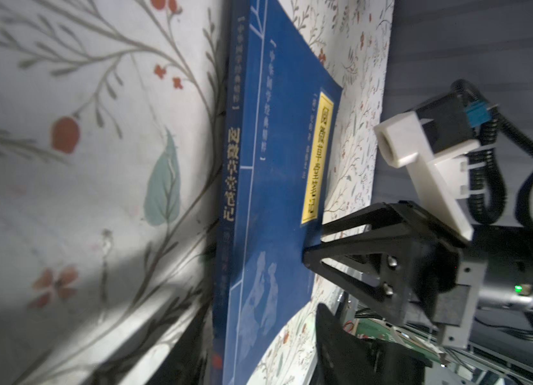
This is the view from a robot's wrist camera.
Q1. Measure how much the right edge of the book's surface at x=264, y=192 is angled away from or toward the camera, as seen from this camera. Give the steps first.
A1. Normal (right, down, forward): x=0.85, y=0.17, z=-0.50
Result: away from the camera by 59 degrees

